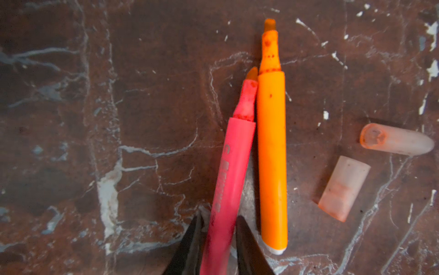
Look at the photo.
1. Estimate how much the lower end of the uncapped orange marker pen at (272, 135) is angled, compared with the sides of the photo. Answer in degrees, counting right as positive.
1
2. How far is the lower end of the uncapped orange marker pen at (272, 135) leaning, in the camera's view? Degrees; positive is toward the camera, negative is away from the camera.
-11
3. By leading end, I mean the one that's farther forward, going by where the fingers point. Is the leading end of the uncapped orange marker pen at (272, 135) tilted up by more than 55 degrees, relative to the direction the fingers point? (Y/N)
Y
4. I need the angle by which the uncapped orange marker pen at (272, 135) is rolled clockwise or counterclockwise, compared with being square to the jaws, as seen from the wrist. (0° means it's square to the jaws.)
3 degrees counterclockwise.
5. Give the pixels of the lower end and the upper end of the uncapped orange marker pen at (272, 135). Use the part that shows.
(273, 253) and (270, 18)
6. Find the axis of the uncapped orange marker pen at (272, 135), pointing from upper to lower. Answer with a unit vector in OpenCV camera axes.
[0.05, 0.99, 0.13]
